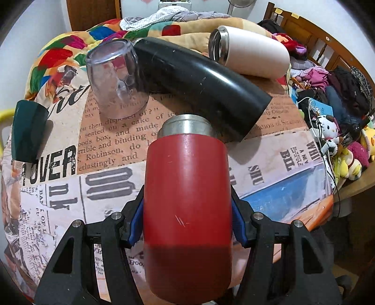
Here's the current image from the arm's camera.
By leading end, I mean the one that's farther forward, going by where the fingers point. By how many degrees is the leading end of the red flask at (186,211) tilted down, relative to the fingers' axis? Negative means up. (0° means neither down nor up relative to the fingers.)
-51
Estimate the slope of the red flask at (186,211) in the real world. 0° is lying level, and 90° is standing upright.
1 degree
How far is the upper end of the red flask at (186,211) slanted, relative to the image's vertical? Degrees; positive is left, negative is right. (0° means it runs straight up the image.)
4
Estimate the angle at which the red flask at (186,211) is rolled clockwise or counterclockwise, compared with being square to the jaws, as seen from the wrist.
counterclockwise by 5 degrees
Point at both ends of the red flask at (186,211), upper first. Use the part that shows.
(181,114) and (193,304)
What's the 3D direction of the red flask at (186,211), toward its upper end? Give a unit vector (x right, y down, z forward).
[-0.06, -0.92, 0.39]
